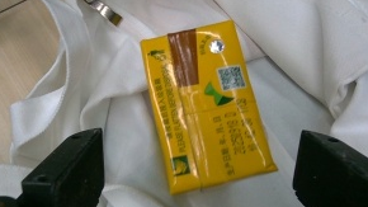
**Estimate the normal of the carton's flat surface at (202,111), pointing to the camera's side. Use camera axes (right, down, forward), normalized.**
(0.01, -0.30, -0.95)

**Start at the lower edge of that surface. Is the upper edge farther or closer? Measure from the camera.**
farther

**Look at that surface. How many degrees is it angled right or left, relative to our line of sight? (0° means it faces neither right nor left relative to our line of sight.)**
right by 4 deg

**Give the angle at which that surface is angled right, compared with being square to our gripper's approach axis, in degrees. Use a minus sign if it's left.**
-3

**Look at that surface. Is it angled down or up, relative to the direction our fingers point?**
up

